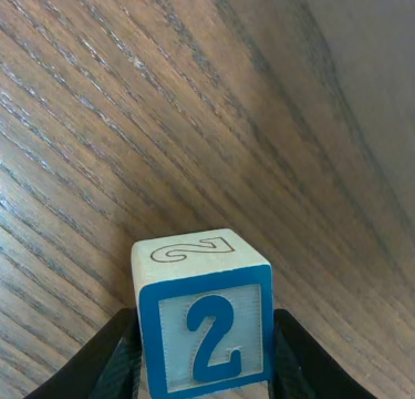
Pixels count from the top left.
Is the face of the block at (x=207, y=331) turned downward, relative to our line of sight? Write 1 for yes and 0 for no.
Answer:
1
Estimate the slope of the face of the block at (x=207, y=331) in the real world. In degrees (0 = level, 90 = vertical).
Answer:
4°.
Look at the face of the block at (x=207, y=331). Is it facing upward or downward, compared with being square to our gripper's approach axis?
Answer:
Up.
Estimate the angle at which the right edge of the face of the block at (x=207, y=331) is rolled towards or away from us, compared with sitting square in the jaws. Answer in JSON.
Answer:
{"direction": "away", "degrees": 13}
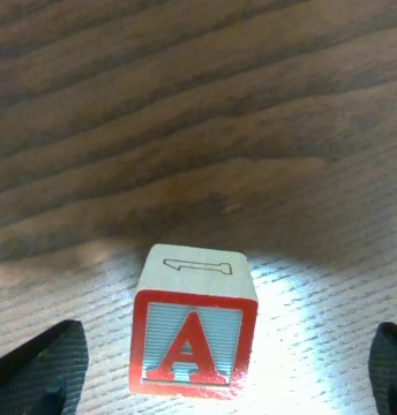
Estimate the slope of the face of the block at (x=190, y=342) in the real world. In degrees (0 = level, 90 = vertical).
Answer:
1°.
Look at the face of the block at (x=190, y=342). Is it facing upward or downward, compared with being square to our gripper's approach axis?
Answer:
Up.
